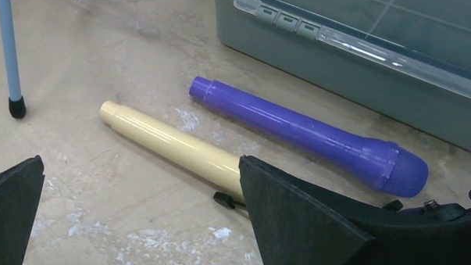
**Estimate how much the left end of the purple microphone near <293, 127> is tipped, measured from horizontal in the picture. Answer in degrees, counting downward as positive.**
-23

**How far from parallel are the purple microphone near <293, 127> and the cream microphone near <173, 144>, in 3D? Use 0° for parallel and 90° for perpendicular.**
1°

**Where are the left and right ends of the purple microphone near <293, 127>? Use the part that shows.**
<191, 83> and <425, 183>

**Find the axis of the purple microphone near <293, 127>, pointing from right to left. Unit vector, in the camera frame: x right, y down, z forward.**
x=-0.90, y=-0.41, z=0.13

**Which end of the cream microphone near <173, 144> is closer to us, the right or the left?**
right

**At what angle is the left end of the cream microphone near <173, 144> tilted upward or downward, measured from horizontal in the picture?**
27° up

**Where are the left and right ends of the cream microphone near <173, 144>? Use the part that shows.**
<101, 106> and <251, 184>

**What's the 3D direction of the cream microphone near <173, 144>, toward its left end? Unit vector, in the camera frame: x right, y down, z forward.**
x=-0.90, y=-0.42, z=0.10

